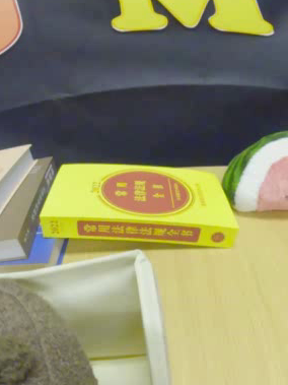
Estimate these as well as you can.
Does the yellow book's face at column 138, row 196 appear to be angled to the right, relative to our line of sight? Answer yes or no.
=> yes
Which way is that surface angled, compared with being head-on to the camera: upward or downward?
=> up
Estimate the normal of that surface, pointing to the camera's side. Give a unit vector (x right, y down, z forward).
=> (0.10, -0.85, -0.52)
